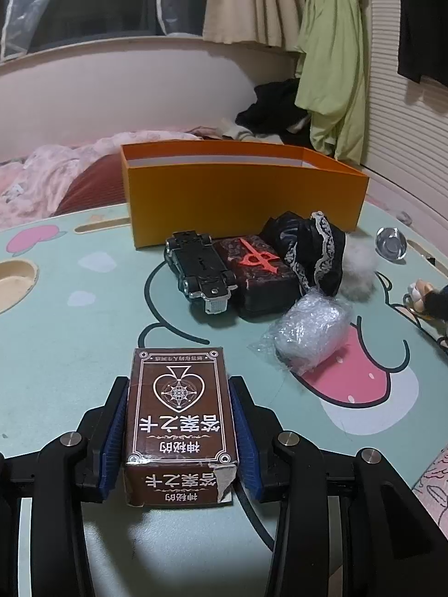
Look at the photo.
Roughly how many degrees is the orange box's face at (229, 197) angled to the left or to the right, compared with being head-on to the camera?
23 deg right
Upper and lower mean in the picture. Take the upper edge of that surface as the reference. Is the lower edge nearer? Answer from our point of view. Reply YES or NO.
NO
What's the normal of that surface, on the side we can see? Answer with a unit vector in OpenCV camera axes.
x=0.33, y=0.67, z=-0.67
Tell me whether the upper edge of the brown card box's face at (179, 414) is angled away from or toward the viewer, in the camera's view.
Away
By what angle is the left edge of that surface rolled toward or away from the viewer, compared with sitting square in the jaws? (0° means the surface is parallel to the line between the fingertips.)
2 deg away
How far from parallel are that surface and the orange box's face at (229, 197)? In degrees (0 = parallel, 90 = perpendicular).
83 deg
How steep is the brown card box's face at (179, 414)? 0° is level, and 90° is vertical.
5 deg
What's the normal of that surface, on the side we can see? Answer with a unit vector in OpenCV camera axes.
x=0.08, y=-0.81, z=-0.58
